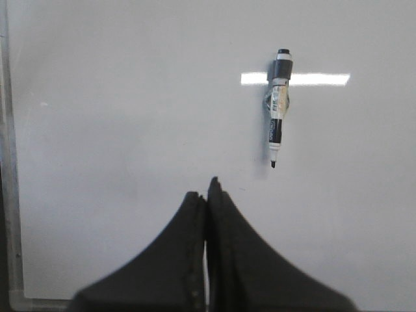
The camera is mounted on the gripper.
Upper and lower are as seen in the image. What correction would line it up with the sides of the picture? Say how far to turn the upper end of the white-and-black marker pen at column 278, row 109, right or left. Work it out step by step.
Ends: upper column 284, row 49; lower column 272, row 167
Result: turn it left by 6 degrees

